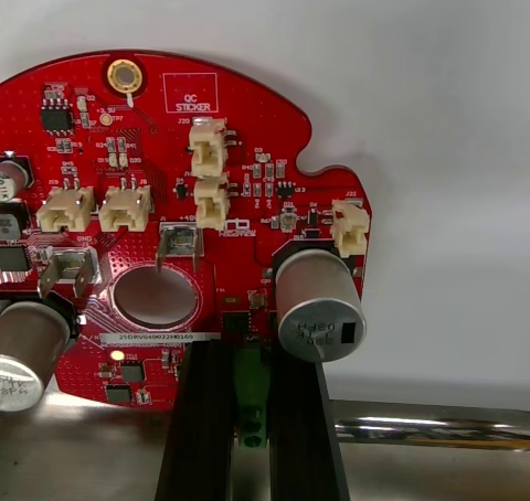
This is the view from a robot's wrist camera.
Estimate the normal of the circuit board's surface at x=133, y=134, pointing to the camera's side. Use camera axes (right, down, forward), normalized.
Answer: x=0.07, y=0.58, z=-0.81
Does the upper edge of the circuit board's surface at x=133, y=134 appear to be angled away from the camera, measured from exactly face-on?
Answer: nope
